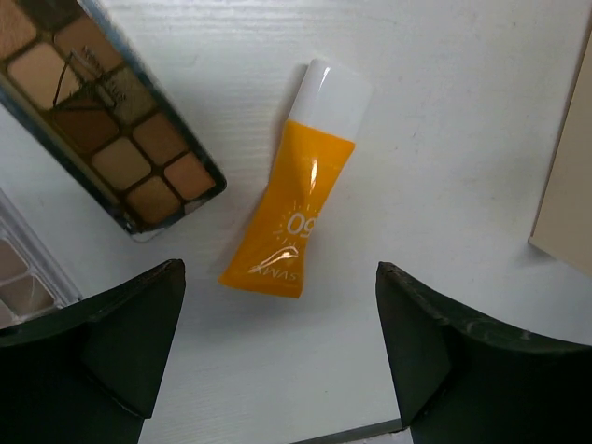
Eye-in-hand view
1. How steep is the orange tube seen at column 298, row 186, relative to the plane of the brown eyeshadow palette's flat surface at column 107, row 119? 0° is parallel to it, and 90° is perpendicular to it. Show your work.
Ends: upper column 344, row 68; lower column 254, row 296
Axis, lower to upper (right, down, forward): x=0.36, y=-0.90, z=-0.25
Other normal: x=0.25, y=0.41, z=-0.88
Result: 3°.
